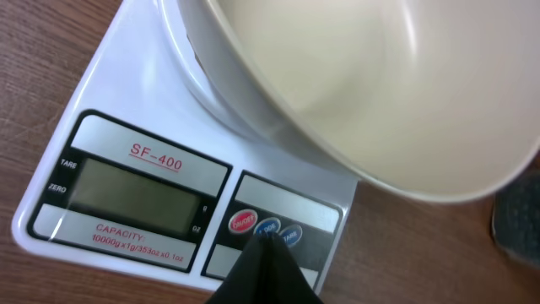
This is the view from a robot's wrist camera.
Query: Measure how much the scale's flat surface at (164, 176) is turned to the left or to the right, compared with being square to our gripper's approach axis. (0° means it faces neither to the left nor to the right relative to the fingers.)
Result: 25 deg right.
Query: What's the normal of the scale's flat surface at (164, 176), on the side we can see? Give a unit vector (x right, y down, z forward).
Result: x=0.38, y=0.02, z=-0.92
